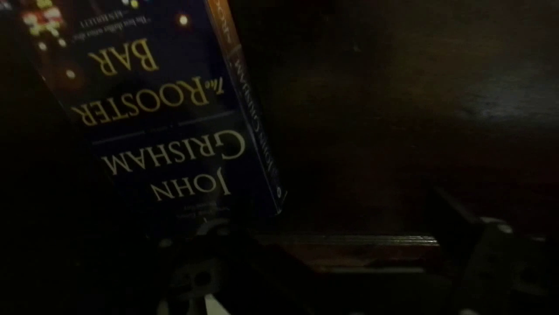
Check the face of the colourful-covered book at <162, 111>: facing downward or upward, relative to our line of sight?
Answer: down
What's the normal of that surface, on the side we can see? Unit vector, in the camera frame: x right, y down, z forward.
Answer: (-0.04, 0.53, -0.85)
